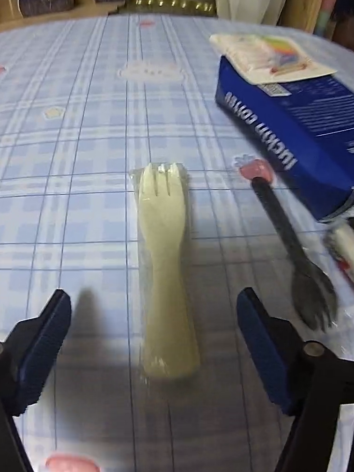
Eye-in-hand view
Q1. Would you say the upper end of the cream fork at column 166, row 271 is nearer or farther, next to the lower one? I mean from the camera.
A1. Farther

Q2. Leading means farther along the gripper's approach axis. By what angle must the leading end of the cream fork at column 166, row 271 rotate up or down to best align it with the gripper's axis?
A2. Turn it 47° down

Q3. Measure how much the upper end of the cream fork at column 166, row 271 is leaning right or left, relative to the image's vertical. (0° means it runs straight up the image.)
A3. 3° left

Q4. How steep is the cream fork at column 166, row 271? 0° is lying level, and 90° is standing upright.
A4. 7°

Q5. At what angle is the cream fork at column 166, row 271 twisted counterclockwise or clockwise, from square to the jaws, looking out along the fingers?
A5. 3° counterclockwise

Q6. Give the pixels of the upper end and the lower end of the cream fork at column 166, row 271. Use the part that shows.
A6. column 159, row 163 and column 172, row 378

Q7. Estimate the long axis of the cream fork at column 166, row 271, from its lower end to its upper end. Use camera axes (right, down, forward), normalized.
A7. [-0.08, -0.92, 0.40]

